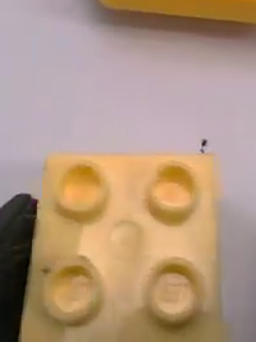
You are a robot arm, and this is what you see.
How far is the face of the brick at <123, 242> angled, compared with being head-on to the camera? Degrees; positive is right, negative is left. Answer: -4
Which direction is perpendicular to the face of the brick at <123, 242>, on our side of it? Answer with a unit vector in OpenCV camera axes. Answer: x=-0.06, y=-0.25, z=-0.97
